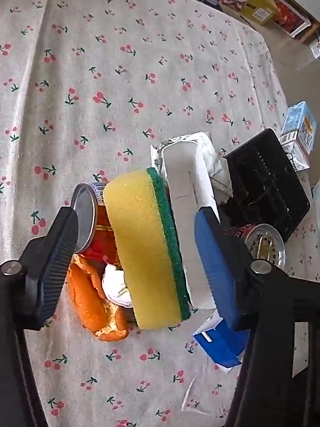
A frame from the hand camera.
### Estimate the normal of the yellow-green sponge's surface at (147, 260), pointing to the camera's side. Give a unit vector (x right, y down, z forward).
x=-0.01, y=0.20, z=-0.98

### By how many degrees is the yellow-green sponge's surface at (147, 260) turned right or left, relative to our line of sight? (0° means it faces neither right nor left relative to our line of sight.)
left by 3°

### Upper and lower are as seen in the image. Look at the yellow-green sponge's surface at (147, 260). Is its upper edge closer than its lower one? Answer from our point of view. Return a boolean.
true

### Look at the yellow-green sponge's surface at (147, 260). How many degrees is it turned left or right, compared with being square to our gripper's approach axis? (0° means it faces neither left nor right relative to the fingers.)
left by 6°

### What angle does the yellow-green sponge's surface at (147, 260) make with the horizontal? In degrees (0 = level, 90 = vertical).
37°

